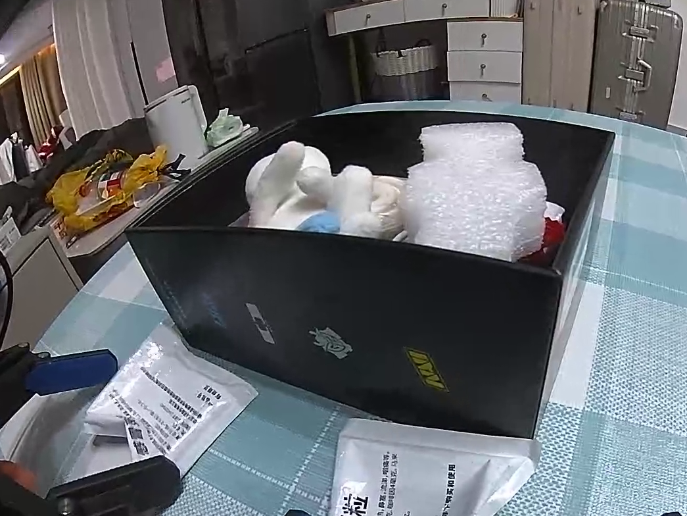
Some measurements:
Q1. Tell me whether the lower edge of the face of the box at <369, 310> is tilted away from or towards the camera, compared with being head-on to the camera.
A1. away from the camera

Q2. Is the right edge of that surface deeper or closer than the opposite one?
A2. closer

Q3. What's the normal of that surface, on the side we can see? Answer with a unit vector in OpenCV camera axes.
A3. [-0.55, 0.55, -0.63]

